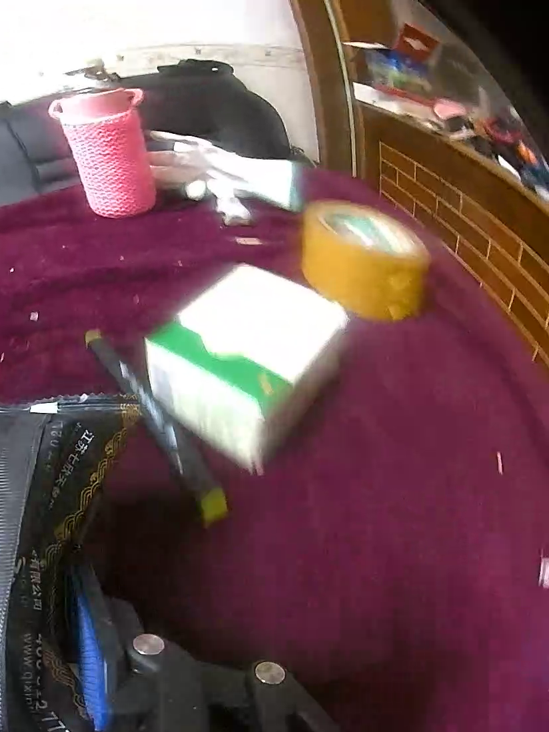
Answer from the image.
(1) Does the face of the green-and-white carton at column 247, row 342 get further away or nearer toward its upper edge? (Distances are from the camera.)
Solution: Further away.
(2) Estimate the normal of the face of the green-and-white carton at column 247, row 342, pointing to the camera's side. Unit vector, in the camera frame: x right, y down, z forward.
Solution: x=0.15, y=-0.73, z=-0.67
